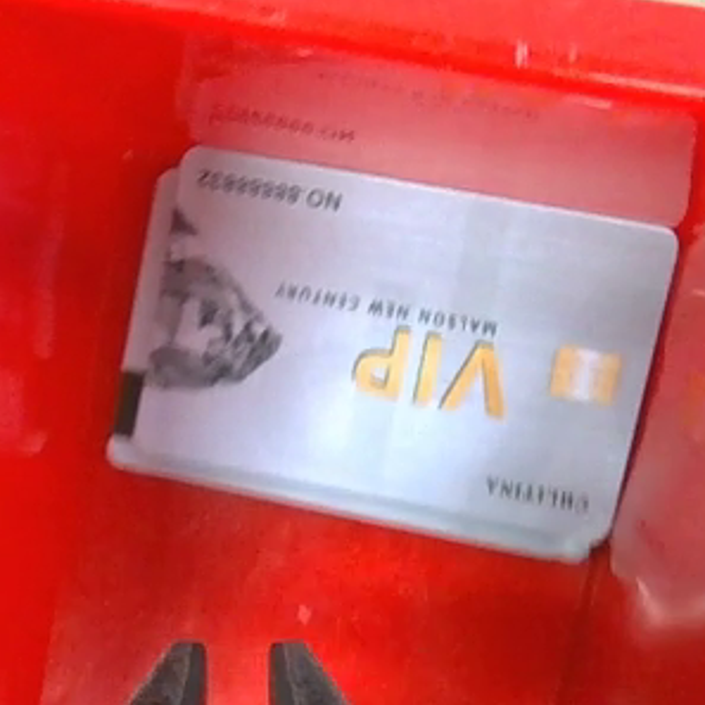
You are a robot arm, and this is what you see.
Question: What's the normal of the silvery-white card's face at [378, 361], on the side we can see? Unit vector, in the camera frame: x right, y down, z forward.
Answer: [0.01, -0.04, -1.00]

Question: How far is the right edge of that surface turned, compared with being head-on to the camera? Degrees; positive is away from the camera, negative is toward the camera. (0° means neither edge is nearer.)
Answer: 2

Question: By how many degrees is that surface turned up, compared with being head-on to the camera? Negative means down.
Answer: 2

